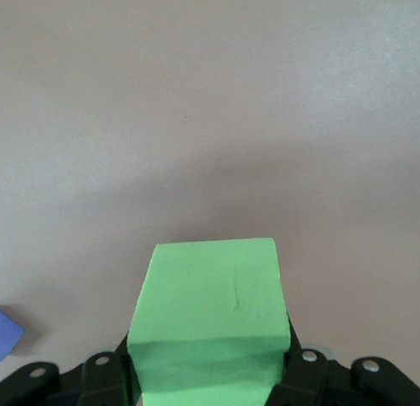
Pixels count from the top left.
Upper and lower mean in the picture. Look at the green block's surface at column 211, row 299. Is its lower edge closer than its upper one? Yes.
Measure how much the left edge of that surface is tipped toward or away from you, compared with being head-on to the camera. Away from me by 8 deg.
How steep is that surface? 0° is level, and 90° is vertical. 80 deg.
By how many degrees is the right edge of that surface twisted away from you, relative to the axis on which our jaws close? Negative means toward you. -2
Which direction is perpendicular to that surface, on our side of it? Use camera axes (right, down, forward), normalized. [-0.08, -0.91, -0.41]
